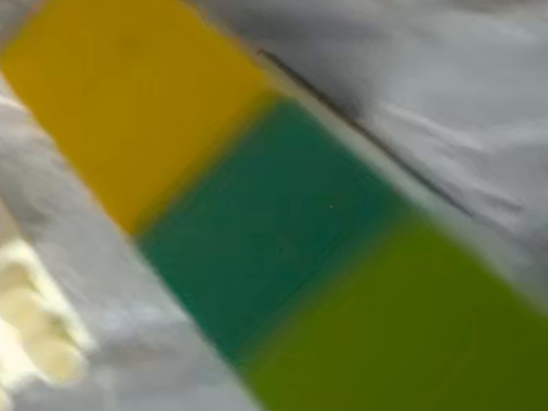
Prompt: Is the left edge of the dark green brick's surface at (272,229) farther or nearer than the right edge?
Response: farther

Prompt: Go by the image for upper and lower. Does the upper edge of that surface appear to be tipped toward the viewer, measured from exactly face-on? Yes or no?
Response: no

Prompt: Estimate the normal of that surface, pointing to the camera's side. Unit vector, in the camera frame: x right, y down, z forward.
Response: (-0.42, -0.29, -0.86)

